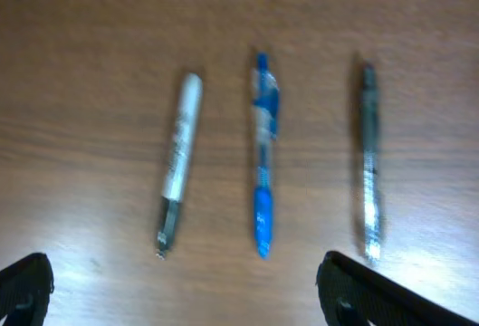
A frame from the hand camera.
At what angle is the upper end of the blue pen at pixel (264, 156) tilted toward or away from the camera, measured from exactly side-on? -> Toward by 16°.
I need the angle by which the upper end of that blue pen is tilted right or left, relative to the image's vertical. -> Right by 2°.
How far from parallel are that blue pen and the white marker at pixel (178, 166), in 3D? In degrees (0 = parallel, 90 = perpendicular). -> 12°.
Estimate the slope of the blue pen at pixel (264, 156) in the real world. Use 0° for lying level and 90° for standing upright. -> 1°.
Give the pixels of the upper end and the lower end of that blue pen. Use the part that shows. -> (267, 53) and (260, 258)
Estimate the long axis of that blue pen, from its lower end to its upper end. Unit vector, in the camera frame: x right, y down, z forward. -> [0.01, -0.97, -0.26]
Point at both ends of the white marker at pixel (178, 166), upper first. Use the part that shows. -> (194, 74) and (162, 258)
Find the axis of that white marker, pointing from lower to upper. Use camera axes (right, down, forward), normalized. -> [0.21, -0.96, -0.20]
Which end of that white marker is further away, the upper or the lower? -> Lower.
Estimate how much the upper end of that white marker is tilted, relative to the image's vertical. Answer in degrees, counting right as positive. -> 10
